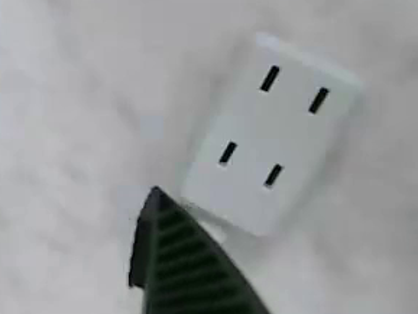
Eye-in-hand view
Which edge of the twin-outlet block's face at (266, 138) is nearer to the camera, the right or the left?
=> Left
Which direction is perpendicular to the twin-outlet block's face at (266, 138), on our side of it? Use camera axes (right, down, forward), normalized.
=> [0.17, 0.19, -0.97]
